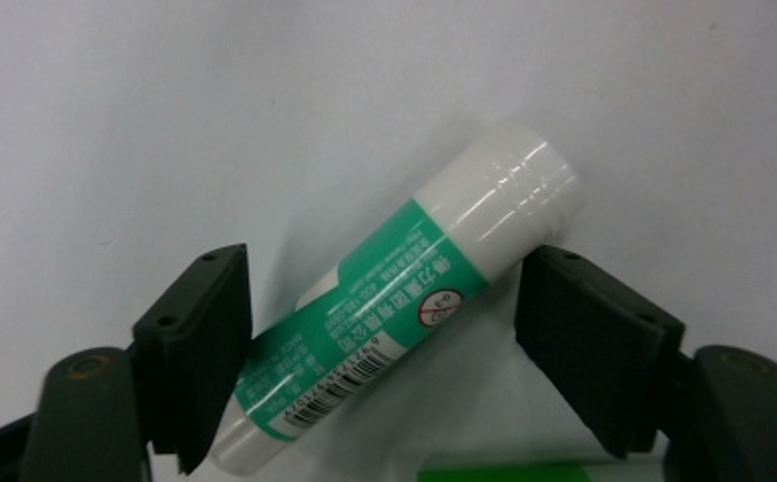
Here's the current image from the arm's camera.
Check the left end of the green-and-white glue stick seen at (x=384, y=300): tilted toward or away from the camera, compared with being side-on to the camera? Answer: Away
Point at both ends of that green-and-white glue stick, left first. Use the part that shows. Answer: (x=209, y=455) and (x=554, y=150)
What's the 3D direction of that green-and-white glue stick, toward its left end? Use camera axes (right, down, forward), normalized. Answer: x=-0.73, y=0.67, z=0.10
